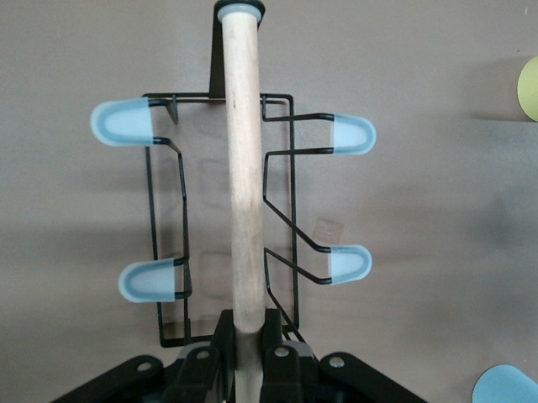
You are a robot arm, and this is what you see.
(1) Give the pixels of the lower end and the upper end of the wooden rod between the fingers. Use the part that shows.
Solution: (251, 402) and (241, 10)
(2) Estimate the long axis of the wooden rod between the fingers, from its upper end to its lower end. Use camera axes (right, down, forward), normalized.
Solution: x=0.02, y=1.00, z=0.08
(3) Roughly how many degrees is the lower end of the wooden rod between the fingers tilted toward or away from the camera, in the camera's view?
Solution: away from the camera by 8 degrees
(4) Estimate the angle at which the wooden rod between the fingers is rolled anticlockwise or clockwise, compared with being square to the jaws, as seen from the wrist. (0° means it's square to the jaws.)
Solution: 0 degrees
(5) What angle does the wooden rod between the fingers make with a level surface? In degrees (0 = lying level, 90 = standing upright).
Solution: 1 degree
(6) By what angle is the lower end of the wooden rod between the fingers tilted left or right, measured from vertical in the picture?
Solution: right by 2 degrees
